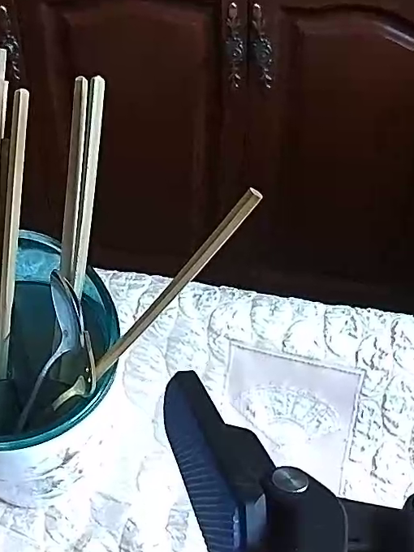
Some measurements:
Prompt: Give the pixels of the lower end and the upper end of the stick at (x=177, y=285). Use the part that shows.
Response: (x=92, y=376) and (x=257, y=191)

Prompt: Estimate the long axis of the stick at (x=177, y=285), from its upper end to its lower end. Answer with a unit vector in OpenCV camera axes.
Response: [-0.63, 0.68, 0.38]

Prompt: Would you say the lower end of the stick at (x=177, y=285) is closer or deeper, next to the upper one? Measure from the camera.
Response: deeper

